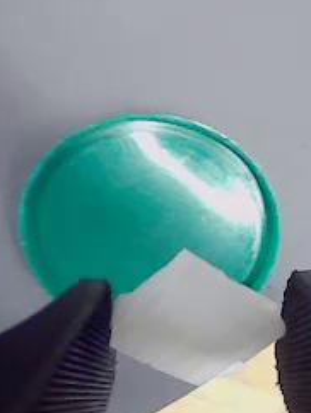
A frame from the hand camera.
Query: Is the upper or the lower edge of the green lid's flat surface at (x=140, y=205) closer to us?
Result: the upper edge
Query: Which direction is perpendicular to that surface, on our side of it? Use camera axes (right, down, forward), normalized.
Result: x=0.02, y=0.23, z=-0.97
